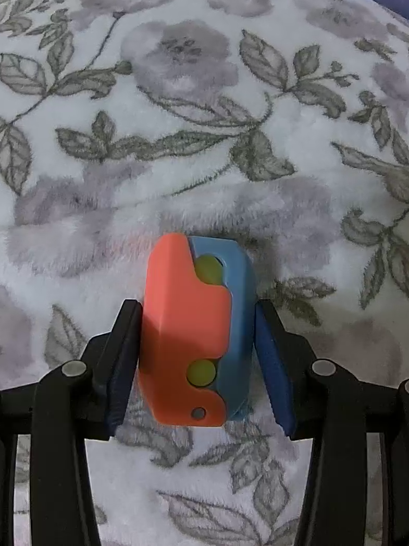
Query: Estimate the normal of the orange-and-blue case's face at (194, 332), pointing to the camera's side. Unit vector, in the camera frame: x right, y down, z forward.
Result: x=0.15, y=-0.18, z=-0.97
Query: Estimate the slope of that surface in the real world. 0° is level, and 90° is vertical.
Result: 5 deg
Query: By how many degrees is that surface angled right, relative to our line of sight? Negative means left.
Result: 7
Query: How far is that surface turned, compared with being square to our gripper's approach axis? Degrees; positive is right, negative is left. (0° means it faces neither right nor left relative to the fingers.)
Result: 7
